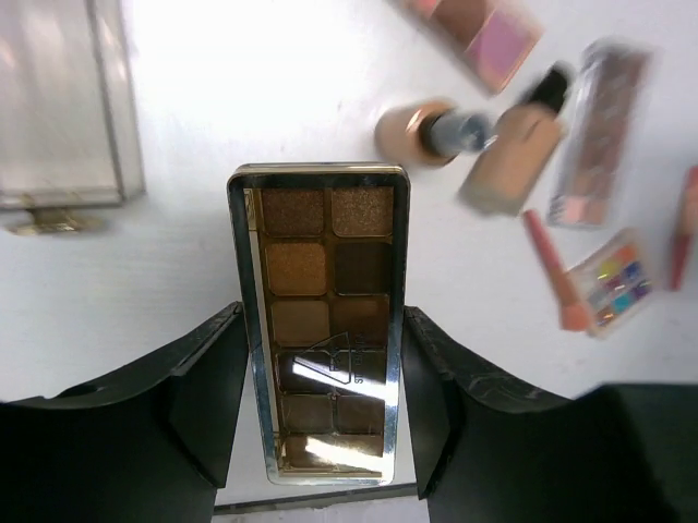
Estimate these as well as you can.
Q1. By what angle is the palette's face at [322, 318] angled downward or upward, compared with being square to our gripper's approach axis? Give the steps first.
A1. Normal (right, down, forward): x=0.01, y=0.44, z=-0.90
Fingers: x=0.00, y=-0.77, z=0.64
Result: Upward by 24 deg

